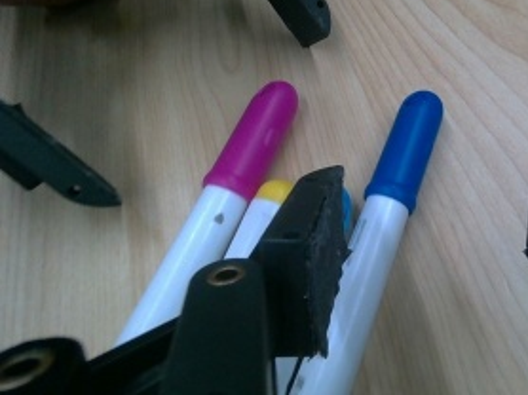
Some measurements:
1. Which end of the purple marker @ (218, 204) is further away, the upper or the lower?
upper
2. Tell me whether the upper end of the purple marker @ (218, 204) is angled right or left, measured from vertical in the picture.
right
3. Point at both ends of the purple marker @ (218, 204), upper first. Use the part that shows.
(288, 84) and (135, 348)
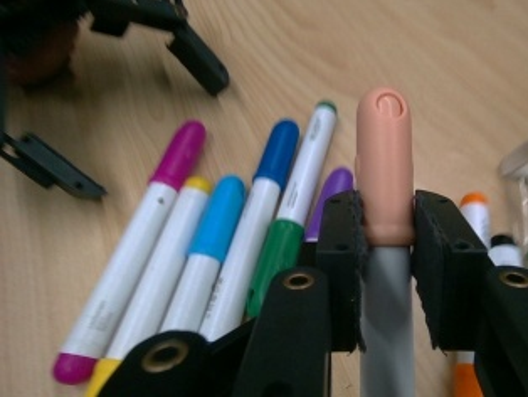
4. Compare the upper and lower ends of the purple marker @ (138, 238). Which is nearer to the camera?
lower
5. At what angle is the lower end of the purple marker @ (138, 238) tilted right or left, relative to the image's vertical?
27 degrees left
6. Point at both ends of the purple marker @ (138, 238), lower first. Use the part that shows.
(65, 383) and (197, 121)
